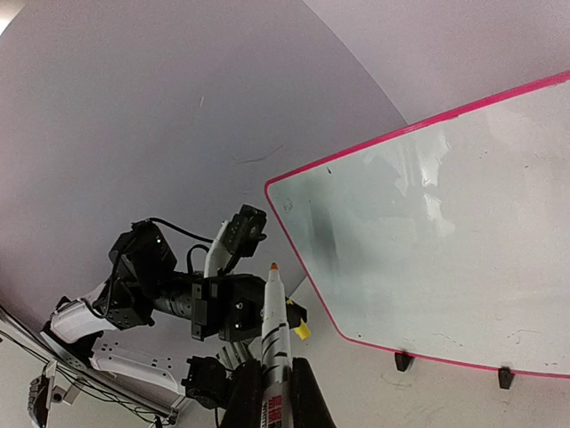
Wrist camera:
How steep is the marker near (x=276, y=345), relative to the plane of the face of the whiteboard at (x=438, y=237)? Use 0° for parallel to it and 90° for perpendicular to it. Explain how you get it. Ends: upper (x=274, y=263); lower (x=278, y=427)
Axis, lower to upper (right, down, forward): [-0.04, -0.46, 0.89]
Other normal: [-0.69, 0.48, -0.53]
Result: 42°
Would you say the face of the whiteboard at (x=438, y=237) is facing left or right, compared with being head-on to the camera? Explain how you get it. Normal (right, down, forward): [-0.69, 0.48, -0.53]
Result: Left
